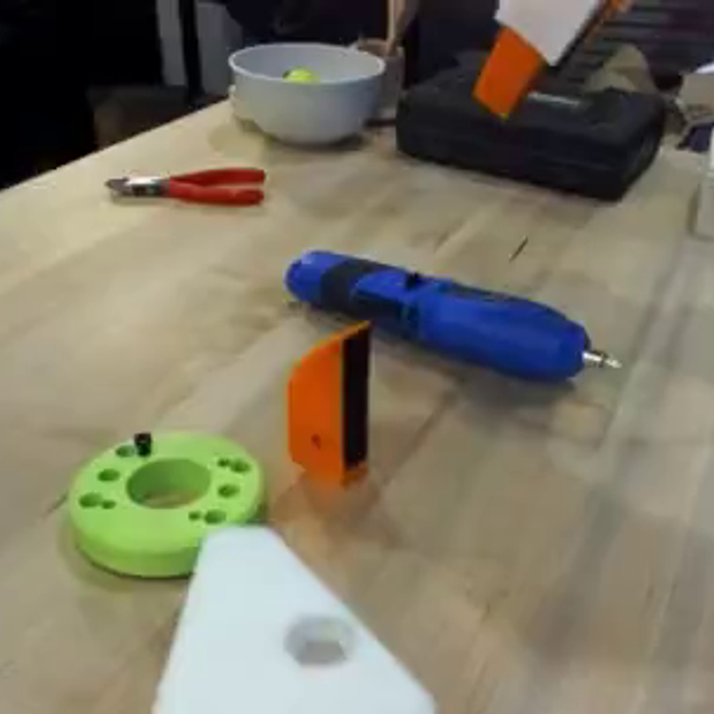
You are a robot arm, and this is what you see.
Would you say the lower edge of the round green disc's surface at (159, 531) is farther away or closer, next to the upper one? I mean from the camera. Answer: Closer.
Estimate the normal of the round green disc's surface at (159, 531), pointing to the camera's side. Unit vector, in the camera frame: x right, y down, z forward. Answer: (0.01, -0.85, -0.52)
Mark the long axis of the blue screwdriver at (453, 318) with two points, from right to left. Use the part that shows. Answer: (617, 369) and (289, 266)
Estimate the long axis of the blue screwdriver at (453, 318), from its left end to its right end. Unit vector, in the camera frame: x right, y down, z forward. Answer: (0.83, 0.29, -0.48)
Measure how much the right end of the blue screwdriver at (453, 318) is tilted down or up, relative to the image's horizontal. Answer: 17° down.
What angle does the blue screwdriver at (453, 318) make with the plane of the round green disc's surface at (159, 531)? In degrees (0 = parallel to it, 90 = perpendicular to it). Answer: 1°.
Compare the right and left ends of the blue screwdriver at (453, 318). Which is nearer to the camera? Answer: Right.
